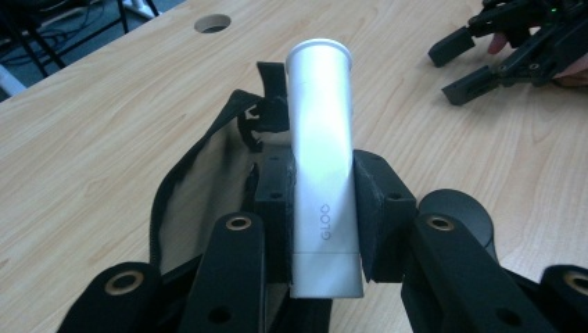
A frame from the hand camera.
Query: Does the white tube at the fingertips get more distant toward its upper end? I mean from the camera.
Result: yes
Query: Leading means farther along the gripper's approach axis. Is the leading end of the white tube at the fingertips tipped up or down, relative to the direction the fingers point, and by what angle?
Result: up by 52 deg
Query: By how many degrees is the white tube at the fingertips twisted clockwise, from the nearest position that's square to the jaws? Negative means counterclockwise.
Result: -2
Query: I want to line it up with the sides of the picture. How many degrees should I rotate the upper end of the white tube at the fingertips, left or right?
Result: turn it right by 3 deg
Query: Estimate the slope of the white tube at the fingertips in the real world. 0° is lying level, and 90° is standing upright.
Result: 16 deg
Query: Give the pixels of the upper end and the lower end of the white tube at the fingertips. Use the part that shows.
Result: 314,39 and 330,297
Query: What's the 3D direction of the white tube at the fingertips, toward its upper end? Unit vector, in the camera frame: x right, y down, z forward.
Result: (-0.02, -0.94, 0.35)
